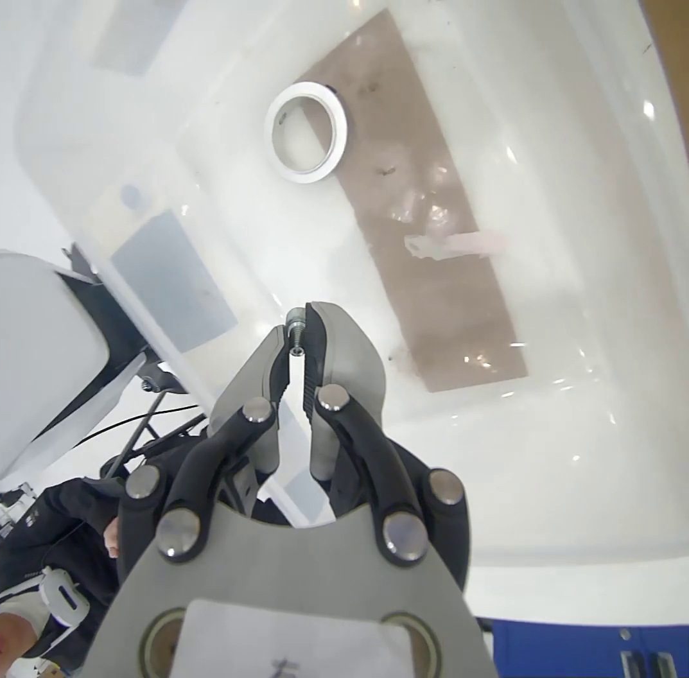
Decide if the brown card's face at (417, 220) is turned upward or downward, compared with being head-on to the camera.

downward

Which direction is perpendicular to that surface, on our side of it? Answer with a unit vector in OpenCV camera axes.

x=-0.24, y=0.47, z=-0.85

